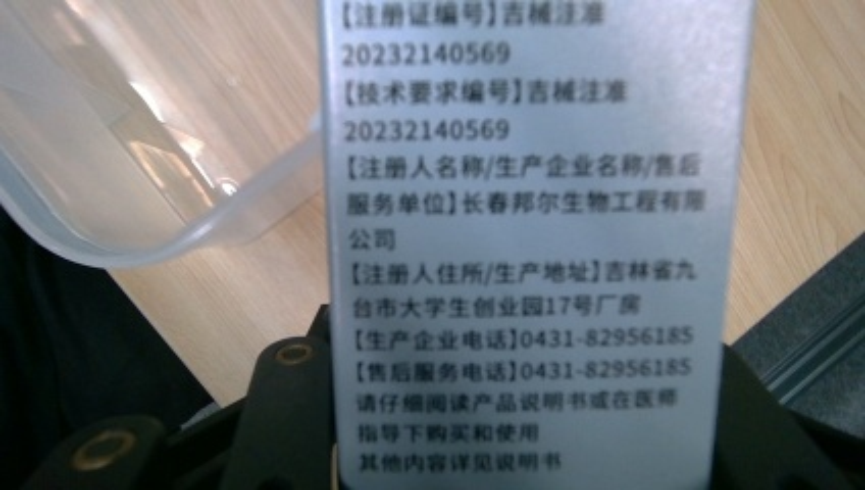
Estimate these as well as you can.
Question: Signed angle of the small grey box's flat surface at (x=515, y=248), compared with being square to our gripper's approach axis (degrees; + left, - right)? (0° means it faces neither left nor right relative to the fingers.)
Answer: 1

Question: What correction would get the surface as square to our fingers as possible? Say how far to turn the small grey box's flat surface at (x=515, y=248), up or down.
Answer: Turn it 8 degrees down.

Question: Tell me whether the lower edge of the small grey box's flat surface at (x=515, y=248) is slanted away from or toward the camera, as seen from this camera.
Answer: Away from the camera.

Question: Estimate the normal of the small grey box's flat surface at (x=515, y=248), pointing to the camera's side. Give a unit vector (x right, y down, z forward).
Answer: x=-0.02, y=0.17, z=-0.98

